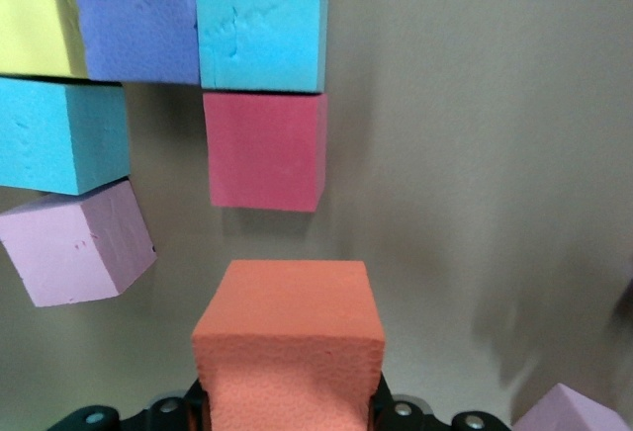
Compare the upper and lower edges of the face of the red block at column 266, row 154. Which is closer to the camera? upper
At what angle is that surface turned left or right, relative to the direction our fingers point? left by 5 degrees
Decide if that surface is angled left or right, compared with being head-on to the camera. left
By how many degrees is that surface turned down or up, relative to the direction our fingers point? down by 17 degrees
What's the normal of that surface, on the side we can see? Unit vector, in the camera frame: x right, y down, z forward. [-0.09, 0.31, -0.95]
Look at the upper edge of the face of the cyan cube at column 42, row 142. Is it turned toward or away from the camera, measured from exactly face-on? toward
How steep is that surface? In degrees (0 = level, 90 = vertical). 4 degrees
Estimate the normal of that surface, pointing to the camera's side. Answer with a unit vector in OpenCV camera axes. [-0.04, 0.29, -0.96]
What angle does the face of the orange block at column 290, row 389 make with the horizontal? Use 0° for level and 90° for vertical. 4 degrees
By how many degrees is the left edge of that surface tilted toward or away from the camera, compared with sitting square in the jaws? away by 1 degree
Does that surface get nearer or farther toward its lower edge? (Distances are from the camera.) farther
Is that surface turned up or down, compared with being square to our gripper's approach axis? down
